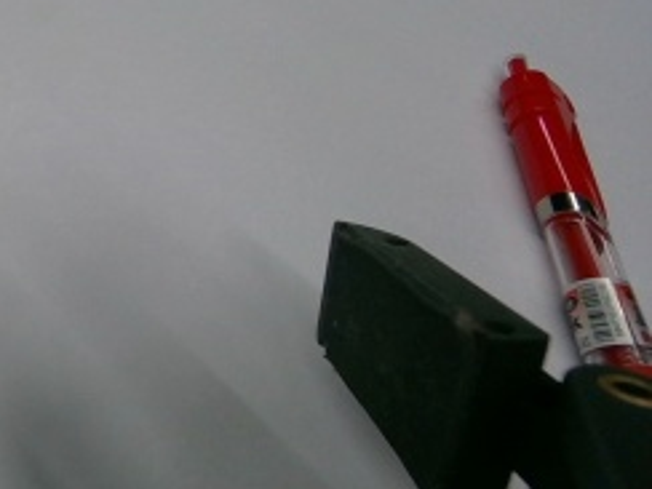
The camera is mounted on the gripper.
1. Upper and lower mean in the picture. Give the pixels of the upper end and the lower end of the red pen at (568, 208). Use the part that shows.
(520, 56) and (622, 373)
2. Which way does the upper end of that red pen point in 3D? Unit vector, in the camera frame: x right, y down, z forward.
[-0.02, -0.84, 0.54]
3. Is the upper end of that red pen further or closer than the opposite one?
Further.
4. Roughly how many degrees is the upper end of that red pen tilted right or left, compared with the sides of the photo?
Left by 18°.
